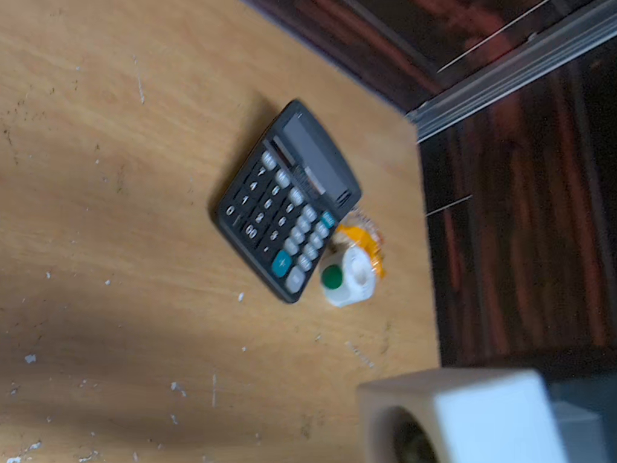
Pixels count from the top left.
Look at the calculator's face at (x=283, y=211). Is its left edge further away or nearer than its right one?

nearer

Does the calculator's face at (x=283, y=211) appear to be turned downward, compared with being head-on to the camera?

nope

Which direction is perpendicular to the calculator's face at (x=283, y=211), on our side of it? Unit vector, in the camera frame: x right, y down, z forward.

[0.74, -0.24, -0.63]

